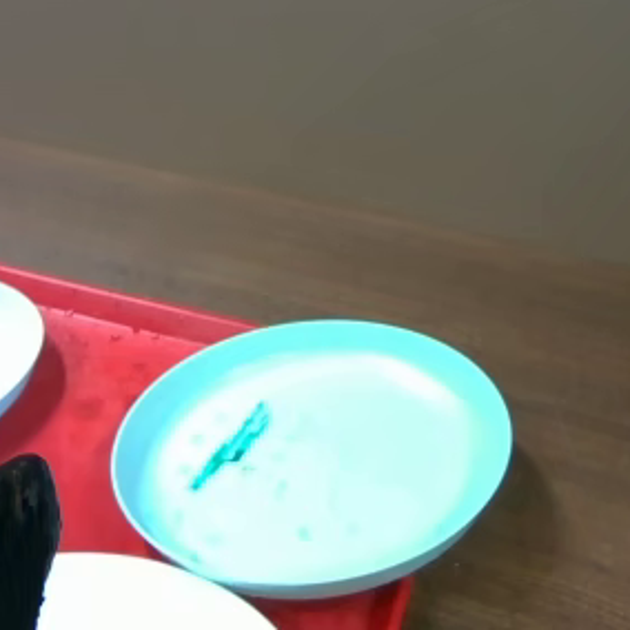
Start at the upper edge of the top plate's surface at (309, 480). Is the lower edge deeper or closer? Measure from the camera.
closer
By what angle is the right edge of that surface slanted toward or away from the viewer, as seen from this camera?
2 degrees toward
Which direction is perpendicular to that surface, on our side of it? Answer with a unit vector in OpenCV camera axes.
(-0.01, -0.85, -0.53)
